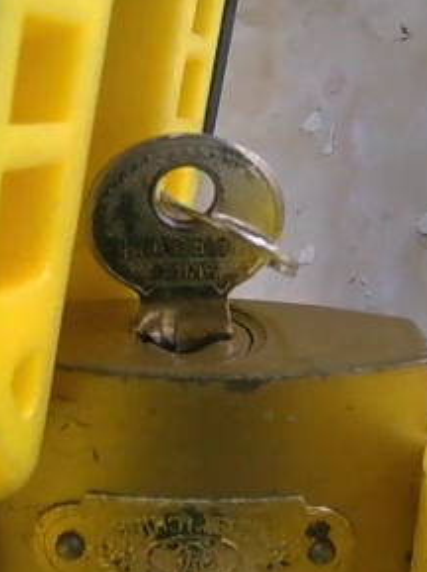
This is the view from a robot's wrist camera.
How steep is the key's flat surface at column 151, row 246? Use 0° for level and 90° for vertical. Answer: 41°
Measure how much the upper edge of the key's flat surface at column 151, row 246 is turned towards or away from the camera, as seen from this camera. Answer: towards by 14°
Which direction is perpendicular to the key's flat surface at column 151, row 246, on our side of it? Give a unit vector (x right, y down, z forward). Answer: x=0.02, y=0.29, z=-0.96
